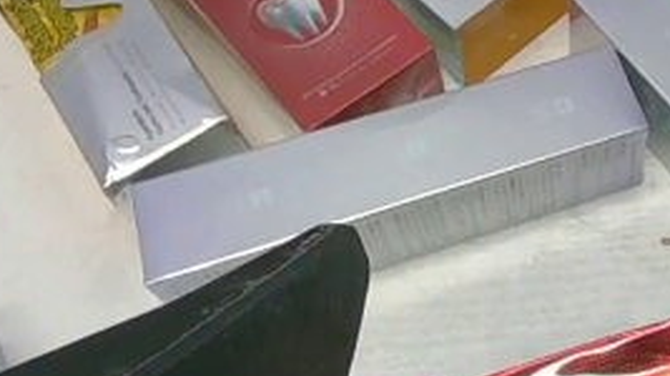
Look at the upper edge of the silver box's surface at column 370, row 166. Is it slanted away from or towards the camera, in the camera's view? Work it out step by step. Normal (right, down, forward): (-0.21, -0.42, -0.88)
Result: away
